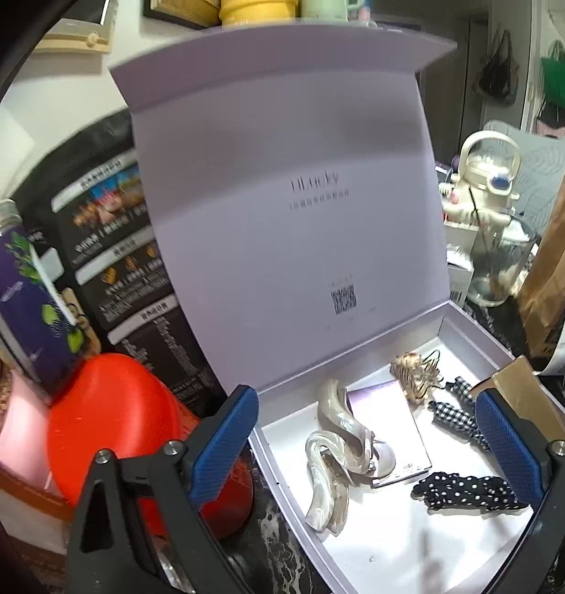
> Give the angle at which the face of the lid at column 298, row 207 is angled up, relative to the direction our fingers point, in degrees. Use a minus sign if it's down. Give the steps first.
Normal (right, down, forward): (0.23, 0.26, -0.94)
Fingers: (0.27, -0.22, 0.94)
Result: -4
